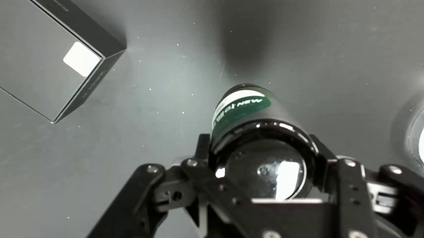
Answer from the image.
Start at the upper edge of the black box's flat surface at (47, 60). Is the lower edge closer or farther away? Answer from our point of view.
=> farther away
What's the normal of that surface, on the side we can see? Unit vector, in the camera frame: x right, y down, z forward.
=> (0.03, 0.39, -0.92)
